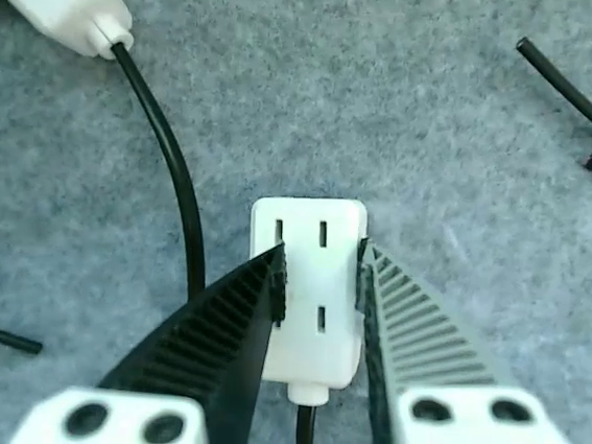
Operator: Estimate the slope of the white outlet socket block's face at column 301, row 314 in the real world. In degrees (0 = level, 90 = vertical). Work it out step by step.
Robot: Normal (right, down, forward): [-0.21, 0.00, -0.98]
Up: [0.00, 0.07, -1.00]
Result: 12°
